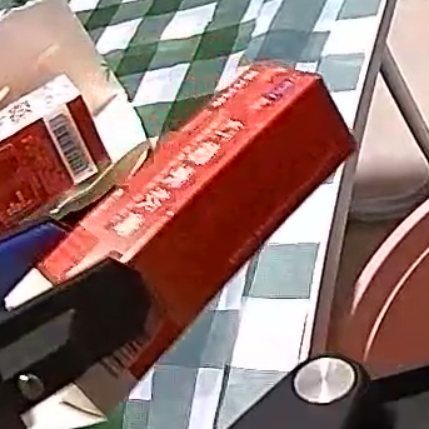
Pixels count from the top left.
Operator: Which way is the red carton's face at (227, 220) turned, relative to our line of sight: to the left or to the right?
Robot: right
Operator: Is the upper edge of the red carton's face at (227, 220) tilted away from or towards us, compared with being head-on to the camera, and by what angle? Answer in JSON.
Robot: {"direction": "towards", "degrees": 12}
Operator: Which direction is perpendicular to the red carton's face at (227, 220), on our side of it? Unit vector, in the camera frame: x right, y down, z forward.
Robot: [0.50, 0.18, -0.85]
